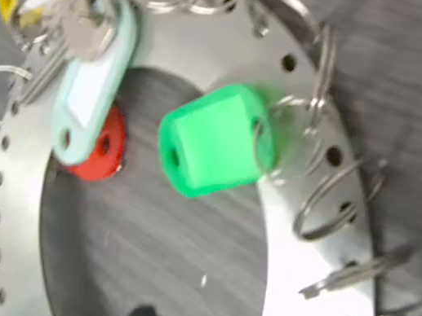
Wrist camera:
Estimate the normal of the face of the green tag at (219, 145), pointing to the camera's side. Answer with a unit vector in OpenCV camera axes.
x=-0.76, y=0.23, z=-0.61
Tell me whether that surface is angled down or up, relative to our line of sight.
Down
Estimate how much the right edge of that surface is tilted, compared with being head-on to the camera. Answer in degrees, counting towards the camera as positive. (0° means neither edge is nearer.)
50
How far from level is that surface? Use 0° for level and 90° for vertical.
8°
